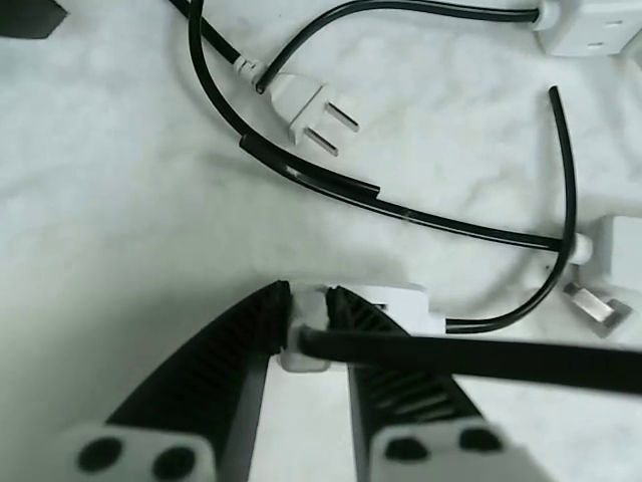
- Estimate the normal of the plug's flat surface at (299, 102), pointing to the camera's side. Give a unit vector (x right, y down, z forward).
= x=0.26, y=-0.14, z=-0.96
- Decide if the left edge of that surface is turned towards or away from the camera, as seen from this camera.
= towards
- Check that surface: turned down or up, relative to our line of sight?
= up
